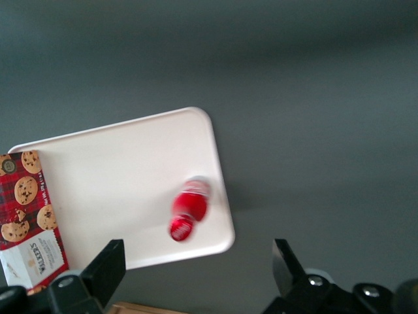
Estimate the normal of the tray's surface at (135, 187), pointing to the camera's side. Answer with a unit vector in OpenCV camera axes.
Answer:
[-0.04, 0.11, -0.99]
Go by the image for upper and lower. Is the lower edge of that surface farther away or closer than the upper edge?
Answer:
Farther away.
